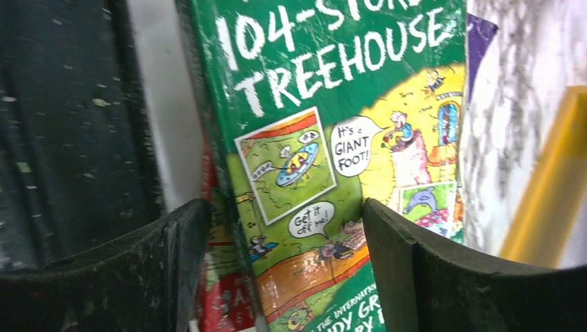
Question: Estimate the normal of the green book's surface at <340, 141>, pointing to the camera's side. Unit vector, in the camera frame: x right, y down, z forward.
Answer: [0.42, 0.19, -0.89]

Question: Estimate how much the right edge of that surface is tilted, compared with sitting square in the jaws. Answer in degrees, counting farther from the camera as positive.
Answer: 25

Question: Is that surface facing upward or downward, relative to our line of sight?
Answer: Downward

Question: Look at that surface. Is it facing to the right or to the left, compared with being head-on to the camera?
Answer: To the right

